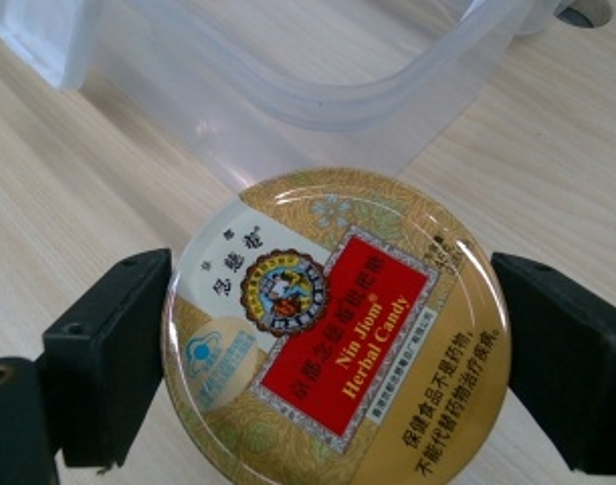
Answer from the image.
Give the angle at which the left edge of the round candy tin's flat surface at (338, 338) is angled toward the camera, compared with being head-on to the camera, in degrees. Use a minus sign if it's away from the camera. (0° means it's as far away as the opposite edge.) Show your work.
Normal (right, down, forward): (0.05, -0.22, -0.98)
Result: 7
